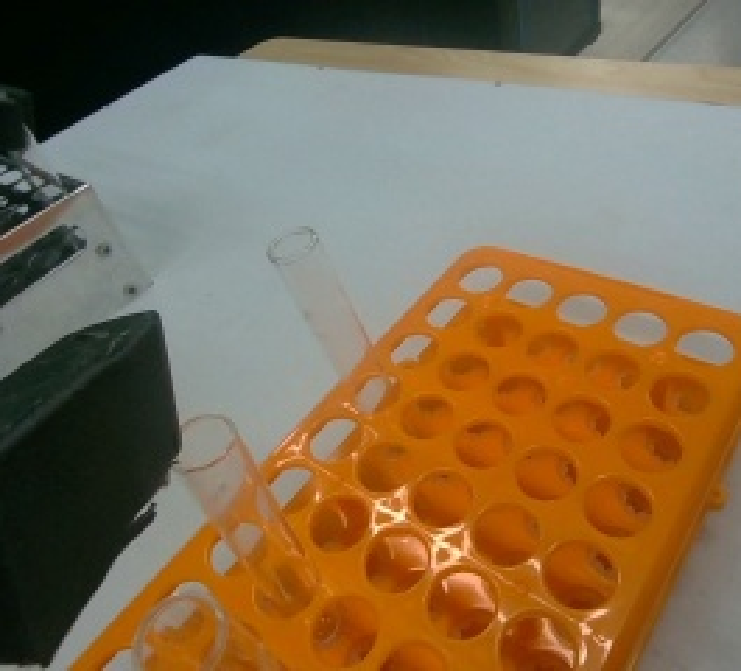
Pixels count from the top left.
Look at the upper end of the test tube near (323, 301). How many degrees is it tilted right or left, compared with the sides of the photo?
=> left by 29°
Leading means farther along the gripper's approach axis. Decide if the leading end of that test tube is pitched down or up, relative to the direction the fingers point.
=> down
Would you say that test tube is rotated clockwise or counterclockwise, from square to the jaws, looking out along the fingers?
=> counterclockwise
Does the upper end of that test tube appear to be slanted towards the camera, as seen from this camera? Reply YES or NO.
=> YES
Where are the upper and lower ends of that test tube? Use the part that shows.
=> (285, 233) and (360, 367)
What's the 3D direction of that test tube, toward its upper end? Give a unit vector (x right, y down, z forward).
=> x=-0.33, y=-0.65, z=-0.69
